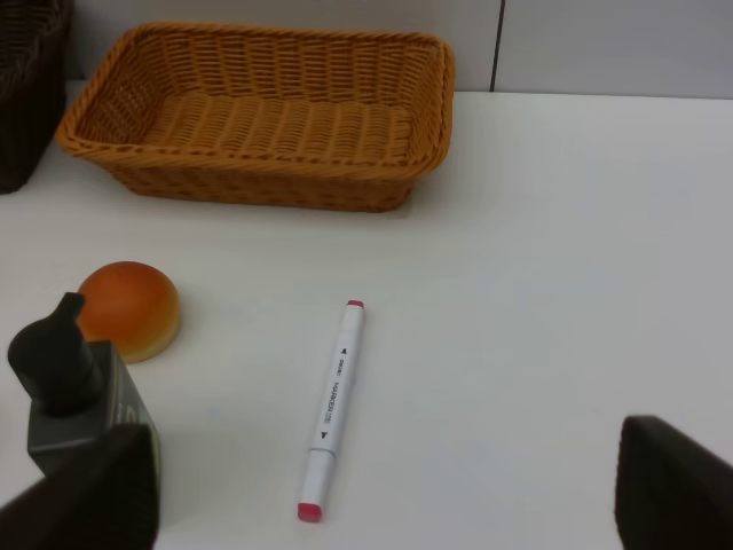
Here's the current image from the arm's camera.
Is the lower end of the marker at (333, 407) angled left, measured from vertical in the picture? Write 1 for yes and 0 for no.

1

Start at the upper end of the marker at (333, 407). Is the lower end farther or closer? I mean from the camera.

closer

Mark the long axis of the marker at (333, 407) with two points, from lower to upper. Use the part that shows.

(309, 522) and (356, 300)

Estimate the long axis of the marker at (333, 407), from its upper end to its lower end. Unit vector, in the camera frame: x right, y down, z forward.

x=-0.14, y=0.70, z=-0.70

